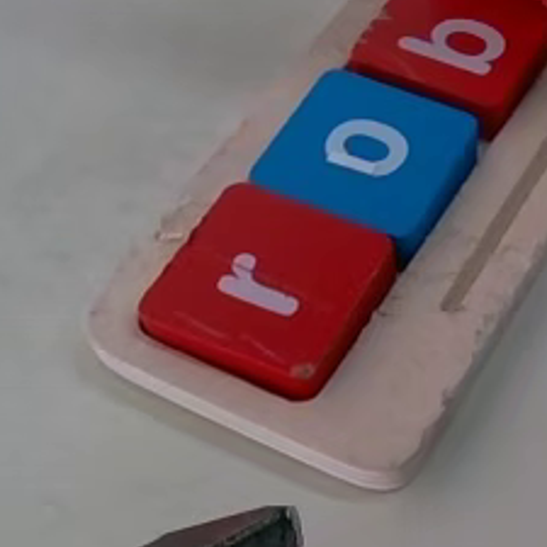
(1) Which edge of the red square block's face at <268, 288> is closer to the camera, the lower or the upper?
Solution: lower
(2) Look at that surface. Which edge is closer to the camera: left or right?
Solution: right
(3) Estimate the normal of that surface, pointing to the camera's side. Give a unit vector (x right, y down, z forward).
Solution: [-0.16, -0.61, -0.78]
